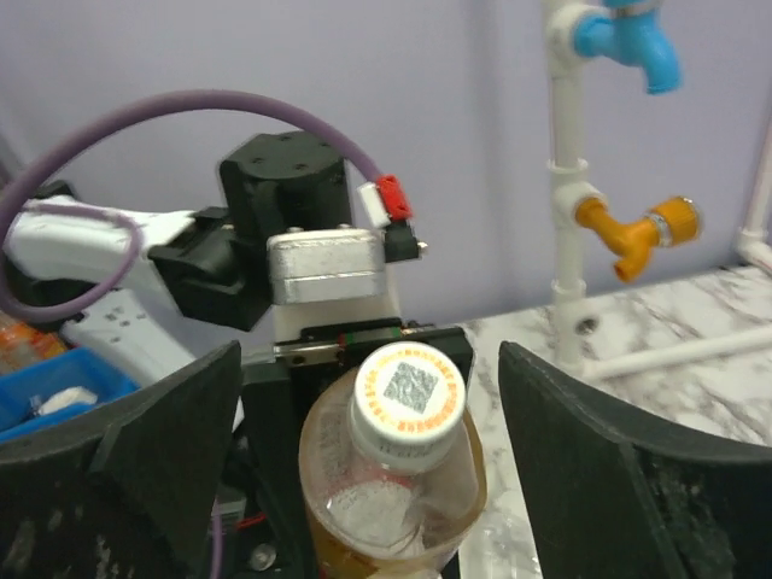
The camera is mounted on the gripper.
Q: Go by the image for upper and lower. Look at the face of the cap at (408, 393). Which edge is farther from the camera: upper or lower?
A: upper
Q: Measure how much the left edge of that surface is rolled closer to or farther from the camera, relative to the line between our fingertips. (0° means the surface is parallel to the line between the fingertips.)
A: 1 degree closer
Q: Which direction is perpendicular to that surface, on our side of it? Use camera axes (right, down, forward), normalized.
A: (-0.01, -0.56, -0.83)
